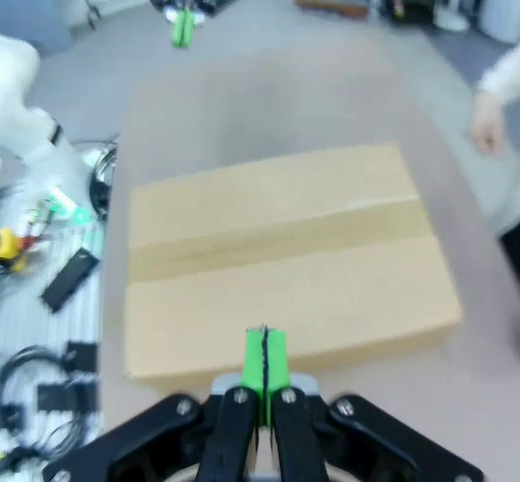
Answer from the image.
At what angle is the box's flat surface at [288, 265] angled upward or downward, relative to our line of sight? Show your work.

Normal (right, down, forward): (-0.13, -0.49, -0.86)
Result: 25 degrees up

